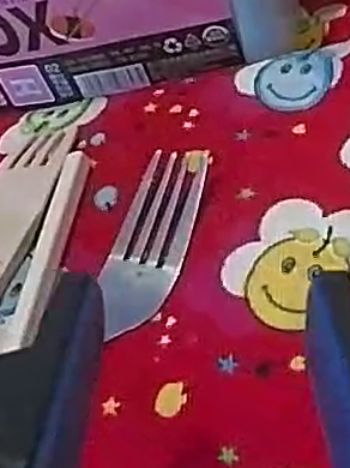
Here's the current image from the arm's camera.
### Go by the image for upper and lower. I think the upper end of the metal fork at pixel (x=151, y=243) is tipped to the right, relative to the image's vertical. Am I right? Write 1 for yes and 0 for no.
1

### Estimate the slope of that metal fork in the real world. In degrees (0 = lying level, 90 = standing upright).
2 degrees.

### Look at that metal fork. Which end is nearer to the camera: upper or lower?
Lower.

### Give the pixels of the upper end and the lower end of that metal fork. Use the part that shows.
(x=188, y=144) and (x=115, y=343)

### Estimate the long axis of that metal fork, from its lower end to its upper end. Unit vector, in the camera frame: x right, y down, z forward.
(0.29, -0.83, 0.48)

